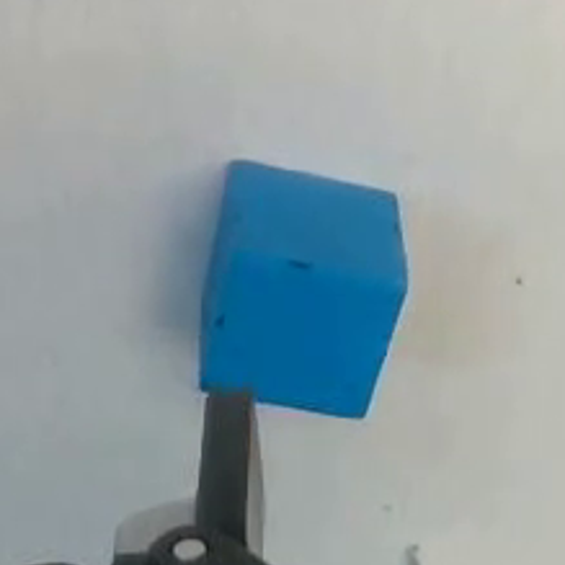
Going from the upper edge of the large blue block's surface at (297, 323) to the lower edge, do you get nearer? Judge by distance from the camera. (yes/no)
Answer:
no
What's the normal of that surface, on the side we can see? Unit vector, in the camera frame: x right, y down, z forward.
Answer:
(-0.01, 0.54, -0.84)
